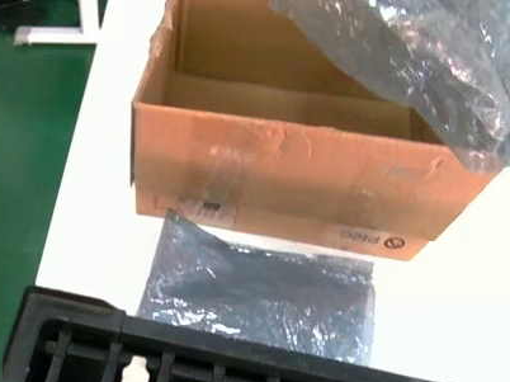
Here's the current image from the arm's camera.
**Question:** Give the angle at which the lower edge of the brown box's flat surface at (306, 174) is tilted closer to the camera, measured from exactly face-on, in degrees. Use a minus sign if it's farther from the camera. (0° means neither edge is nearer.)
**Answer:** -49

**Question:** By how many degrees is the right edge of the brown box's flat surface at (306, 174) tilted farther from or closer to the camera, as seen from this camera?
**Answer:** 3° closer to the camera

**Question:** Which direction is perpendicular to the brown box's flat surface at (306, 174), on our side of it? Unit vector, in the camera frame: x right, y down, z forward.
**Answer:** (-0.09, 0.77, -0.63)

